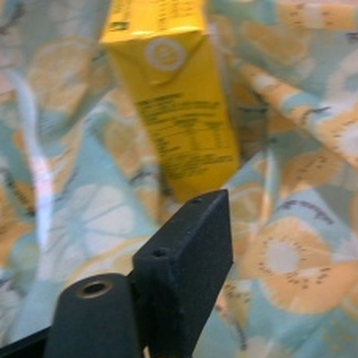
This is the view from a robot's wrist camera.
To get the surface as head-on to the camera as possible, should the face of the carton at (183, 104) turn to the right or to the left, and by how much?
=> turn it right by 7°
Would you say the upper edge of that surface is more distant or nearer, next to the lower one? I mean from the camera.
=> nearer
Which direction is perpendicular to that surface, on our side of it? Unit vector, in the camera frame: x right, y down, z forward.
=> (-0.09, 0.69, -0.72)
